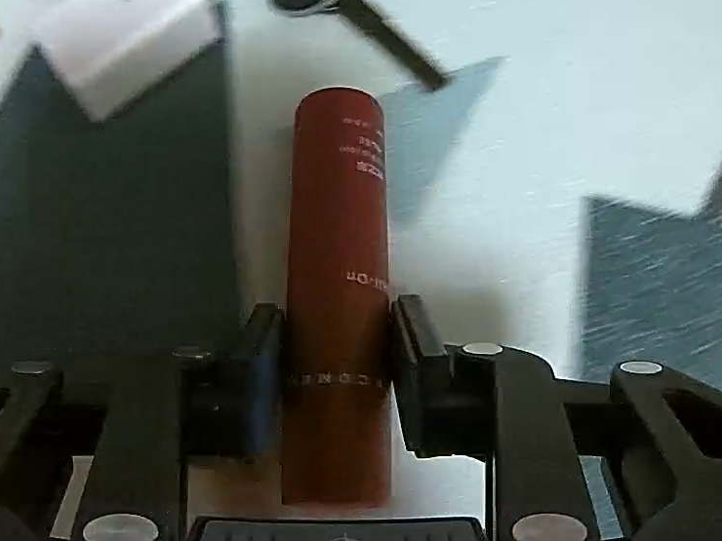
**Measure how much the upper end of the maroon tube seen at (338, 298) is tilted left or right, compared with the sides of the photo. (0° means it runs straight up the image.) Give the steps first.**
Ends: upper (343, 88); lower (333, 507)
Result: 1 degree right

